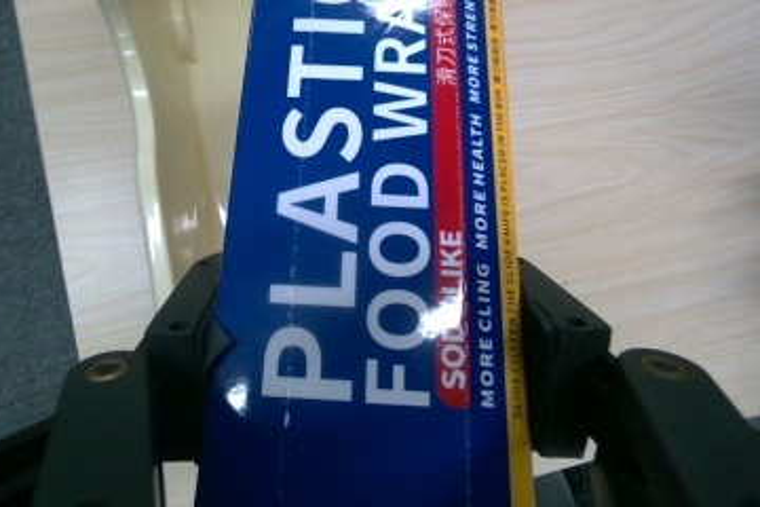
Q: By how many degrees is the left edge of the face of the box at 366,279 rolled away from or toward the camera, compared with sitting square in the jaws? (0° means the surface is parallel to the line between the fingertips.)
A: 1° away
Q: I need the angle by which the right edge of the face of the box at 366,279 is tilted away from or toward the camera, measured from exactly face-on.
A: 5° away
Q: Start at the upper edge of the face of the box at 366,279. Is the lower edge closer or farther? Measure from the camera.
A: closer
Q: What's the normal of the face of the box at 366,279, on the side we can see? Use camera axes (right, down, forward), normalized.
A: (0.11, -0.27, -0.96)
